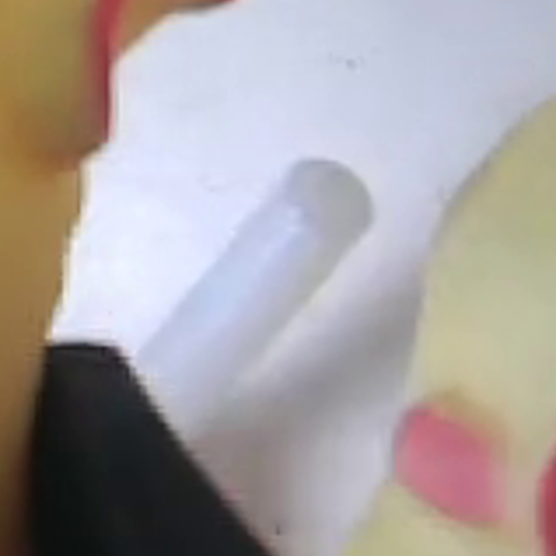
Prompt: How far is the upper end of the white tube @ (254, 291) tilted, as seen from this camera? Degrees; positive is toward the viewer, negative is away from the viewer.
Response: 35

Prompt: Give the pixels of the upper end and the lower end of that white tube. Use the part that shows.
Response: (356, 176) and (152, 407)

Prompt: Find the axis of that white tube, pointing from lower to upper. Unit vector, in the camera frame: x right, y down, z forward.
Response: x=0.55, y=-0.62, z=-0.56

